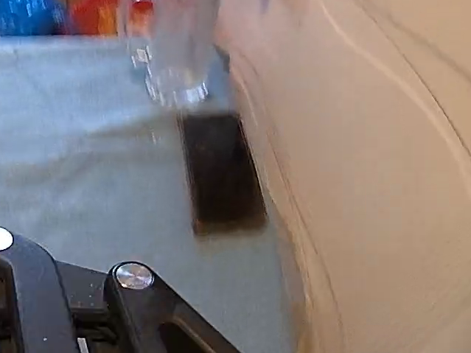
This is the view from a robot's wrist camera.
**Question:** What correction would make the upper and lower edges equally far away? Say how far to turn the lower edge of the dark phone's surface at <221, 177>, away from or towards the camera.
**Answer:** Turn it 41° away from the camera.

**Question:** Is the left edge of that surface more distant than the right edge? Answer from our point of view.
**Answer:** No.

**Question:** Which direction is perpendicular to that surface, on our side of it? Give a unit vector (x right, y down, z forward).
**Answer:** [0.21, -0.64, -0.74]

